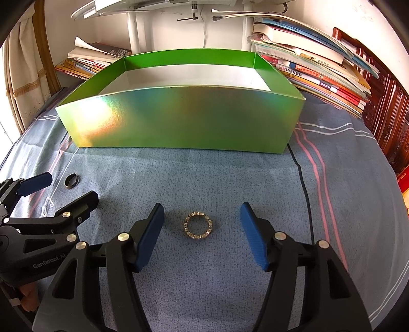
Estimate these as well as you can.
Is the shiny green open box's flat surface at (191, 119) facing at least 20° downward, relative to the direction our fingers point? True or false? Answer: True.
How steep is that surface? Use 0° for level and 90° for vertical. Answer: 89°.
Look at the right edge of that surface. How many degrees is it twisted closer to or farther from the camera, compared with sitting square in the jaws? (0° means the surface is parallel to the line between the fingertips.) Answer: Closer by 3°.
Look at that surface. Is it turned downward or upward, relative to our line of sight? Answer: Down.
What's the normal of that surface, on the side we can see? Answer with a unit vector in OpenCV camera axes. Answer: (-0.05, 0.80, -0.60)
